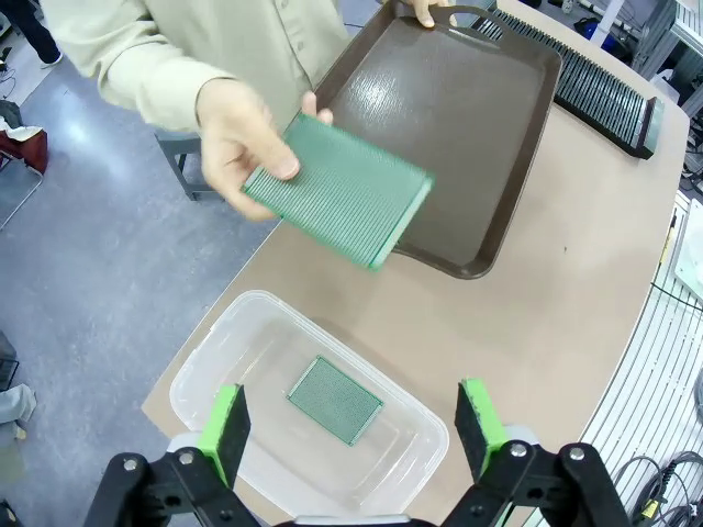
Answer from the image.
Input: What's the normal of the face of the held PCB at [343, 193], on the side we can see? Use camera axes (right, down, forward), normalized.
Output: x=-0.09, y=-0.18, z=-0.98
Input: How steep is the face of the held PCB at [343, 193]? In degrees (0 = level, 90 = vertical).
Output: 6°
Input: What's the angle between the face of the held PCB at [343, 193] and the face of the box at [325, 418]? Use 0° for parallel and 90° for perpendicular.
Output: 6°
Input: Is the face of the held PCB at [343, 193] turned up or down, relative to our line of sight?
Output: up
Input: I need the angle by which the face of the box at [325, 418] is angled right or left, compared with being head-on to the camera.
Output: 7° left
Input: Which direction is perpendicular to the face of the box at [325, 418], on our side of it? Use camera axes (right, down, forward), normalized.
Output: x=-0.05, y=-0.27, z=-0.96
